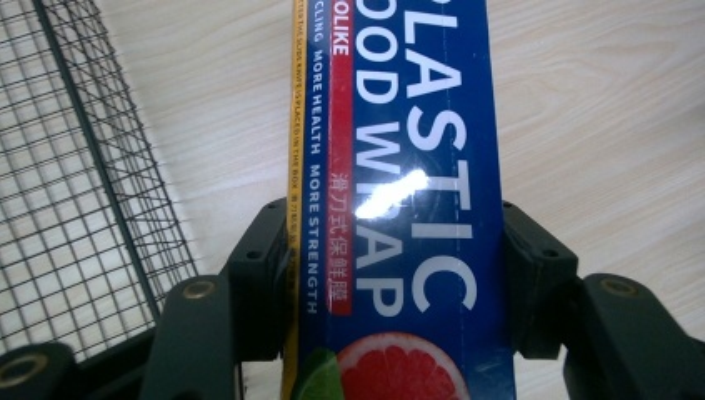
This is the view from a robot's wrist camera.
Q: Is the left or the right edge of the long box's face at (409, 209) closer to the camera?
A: left
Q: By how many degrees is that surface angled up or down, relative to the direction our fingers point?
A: up by 29 deg
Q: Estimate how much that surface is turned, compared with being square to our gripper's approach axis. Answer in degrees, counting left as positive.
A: -9
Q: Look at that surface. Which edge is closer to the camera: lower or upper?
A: lower
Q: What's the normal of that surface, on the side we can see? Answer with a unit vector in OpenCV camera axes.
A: (0.15, -0.19, -0.97)
